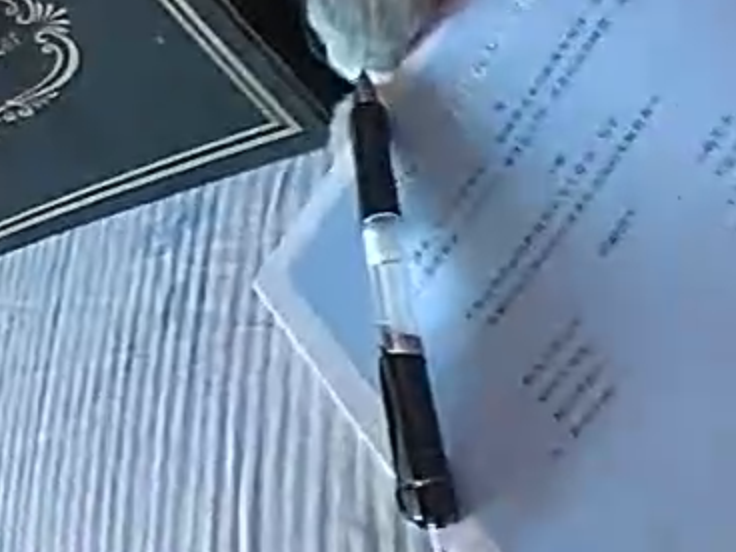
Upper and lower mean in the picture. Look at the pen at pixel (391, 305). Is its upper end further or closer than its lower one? Further
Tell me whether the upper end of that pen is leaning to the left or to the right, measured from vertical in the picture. To the left
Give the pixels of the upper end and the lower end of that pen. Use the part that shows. (365, 78) and (434, 529)
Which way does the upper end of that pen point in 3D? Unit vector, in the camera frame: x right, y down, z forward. [-0.12, -0.82, 0.55]
